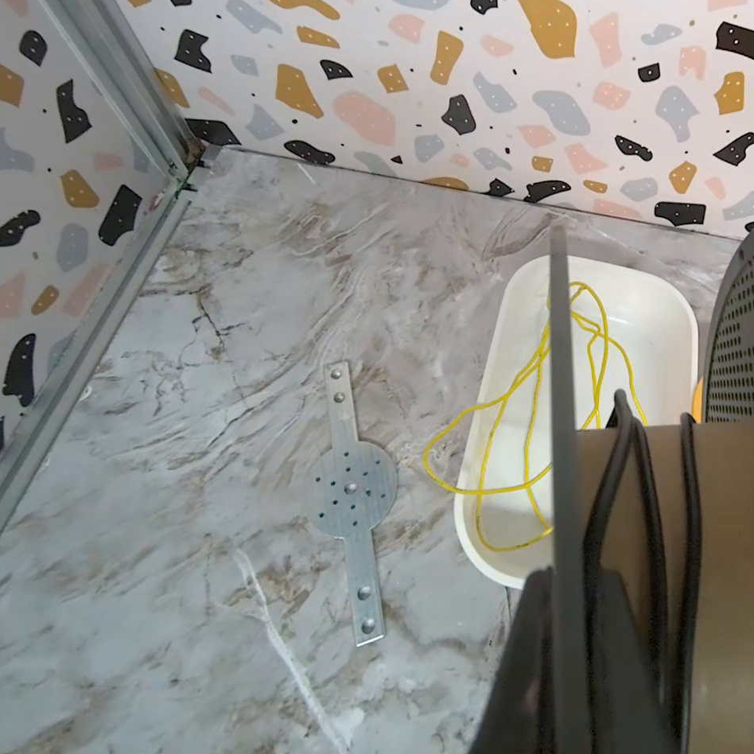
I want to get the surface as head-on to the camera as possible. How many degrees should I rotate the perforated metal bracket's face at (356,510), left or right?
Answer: turn it right by 12 degrees
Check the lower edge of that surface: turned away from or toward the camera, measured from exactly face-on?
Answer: toward
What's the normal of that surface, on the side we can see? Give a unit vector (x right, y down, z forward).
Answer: x=-0.18, y=-0.38, z=-0.91
